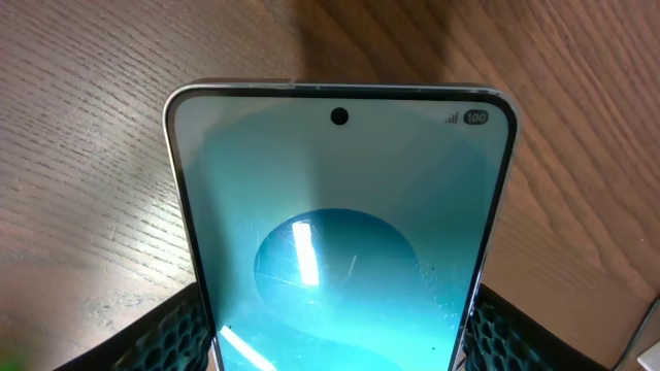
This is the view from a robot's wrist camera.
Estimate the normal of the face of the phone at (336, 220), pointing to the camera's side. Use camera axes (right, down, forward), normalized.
[-0.05, 0.42, -0.91]
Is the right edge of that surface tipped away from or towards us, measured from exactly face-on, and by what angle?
Towards by 2°
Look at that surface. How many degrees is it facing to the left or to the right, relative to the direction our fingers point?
Left by 2°
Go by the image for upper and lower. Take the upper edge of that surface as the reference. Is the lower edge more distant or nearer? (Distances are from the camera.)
More distant
